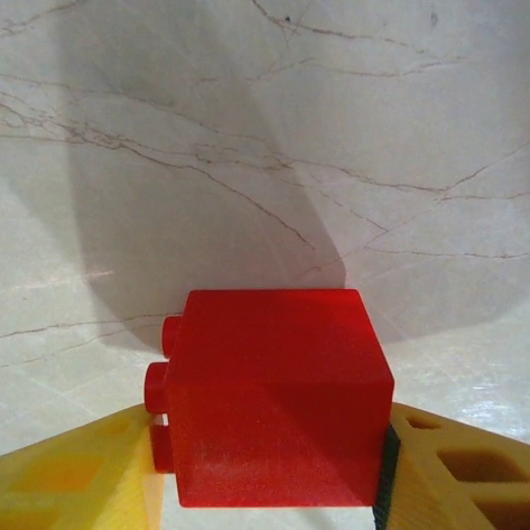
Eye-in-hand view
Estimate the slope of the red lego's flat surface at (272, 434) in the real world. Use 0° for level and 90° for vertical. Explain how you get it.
Normal (right, down, forward): [0.01, 0.38, -0.92]
Up: [0.05, 0.44, -0.90]
Result: 4 deg

